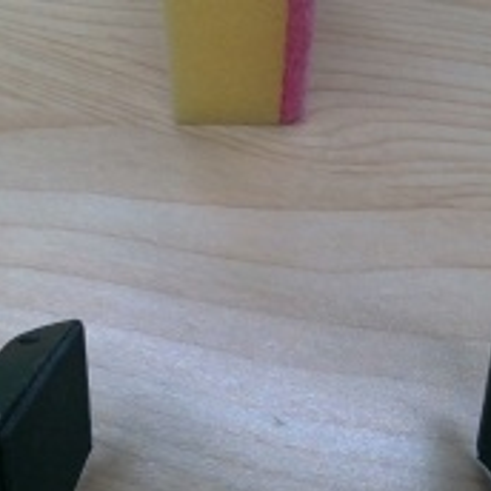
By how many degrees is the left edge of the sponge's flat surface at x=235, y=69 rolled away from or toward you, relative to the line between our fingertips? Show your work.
Normal (right, down, forward): (-0.09, 0.79, -0.60)
Line between the fingertips: (1.00, 0.01, 0.02)
Result: 6° away
